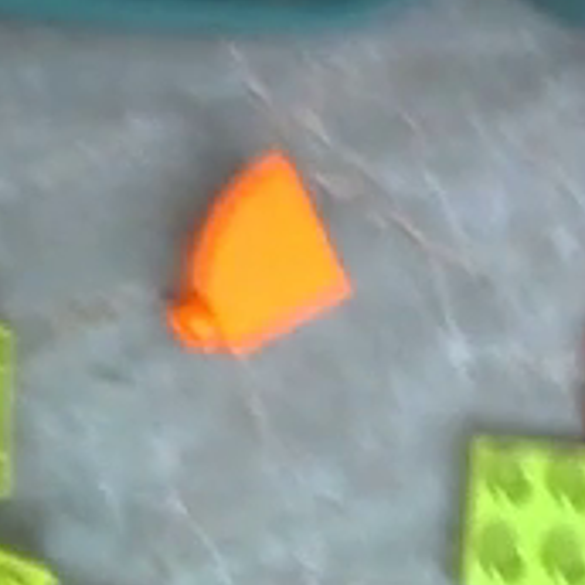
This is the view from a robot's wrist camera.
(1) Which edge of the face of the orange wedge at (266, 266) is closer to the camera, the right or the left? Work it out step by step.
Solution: Normal (right, down, forward): [0.23, -0.02, -0.97]
Result: left
